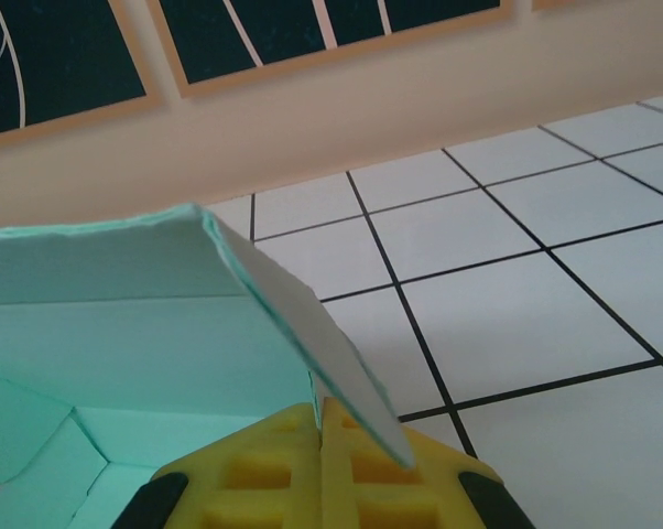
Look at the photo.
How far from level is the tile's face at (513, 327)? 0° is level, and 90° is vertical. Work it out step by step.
Normal (right, down, forward): [-0.18, -0.80, -0.57]
Up: [-0.18, -0.80, -0.57]
Result: 0 degrees.
